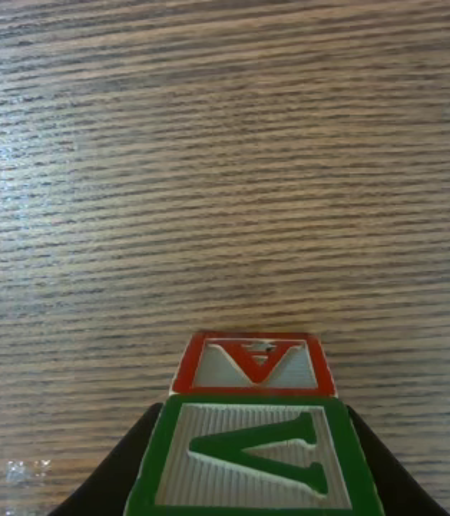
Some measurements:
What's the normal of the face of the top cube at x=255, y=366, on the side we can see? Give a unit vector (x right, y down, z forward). (0.01, -0.98, -0.19)
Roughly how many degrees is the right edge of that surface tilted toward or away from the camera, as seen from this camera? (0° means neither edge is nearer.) 3 deg away from the camera
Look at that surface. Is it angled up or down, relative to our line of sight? Up
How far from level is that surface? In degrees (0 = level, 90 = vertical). 89 deg
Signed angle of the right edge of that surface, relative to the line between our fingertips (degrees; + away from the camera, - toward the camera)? 1
